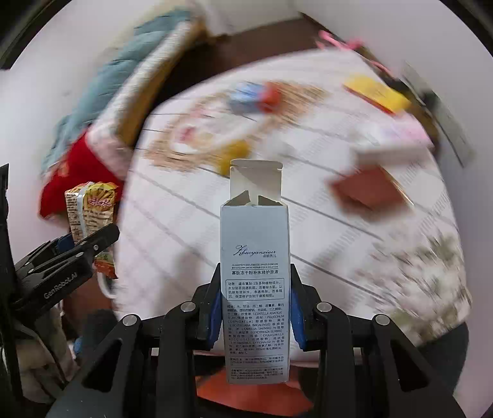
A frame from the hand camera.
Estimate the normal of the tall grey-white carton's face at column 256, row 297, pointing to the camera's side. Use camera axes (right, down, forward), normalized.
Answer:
[-0.04, -0.24, -0.97]
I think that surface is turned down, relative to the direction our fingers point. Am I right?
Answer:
no
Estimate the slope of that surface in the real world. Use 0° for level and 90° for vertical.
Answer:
22°
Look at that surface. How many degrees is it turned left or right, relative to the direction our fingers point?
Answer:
0°
